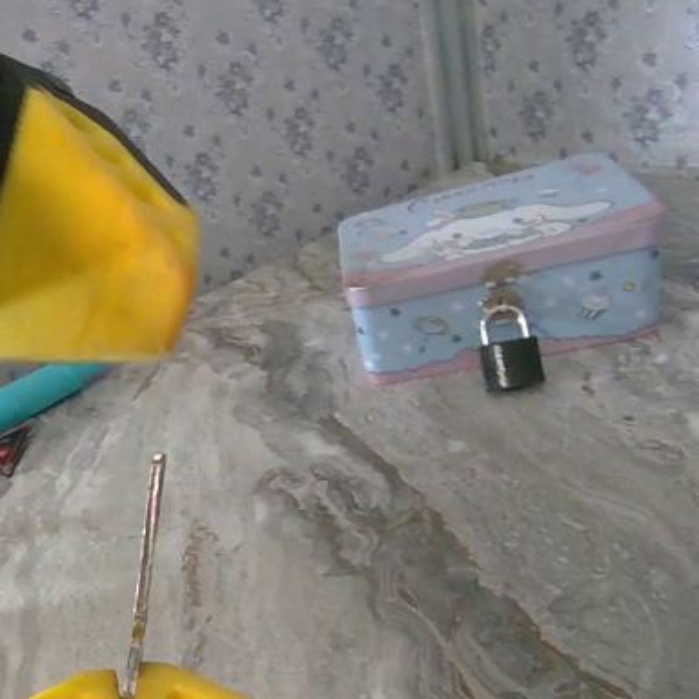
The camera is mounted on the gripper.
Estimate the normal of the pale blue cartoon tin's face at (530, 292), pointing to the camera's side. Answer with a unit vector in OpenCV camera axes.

x=0.07, y=0.58, z=-0.81

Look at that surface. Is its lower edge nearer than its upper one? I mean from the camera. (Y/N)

N

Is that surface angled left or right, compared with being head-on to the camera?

right

